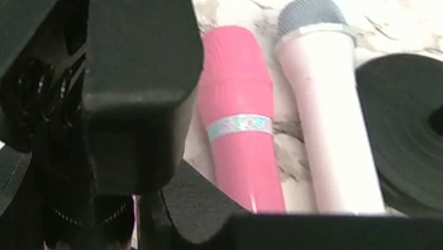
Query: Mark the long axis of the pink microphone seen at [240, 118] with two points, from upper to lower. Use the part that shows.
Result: [231, 26] and [248, 214]
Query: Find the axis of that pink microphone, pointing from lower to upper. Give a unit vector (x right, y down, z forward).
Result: x=-0.06, y=-0.95, z=0.29
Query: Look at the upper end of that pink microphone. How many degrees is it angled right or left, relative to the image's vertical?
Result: 5° left.
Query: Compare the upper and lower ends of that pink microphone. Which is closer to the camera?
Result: The lower end.
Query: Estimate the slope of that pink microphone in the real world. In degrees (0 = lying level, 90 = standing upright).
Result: 8°.
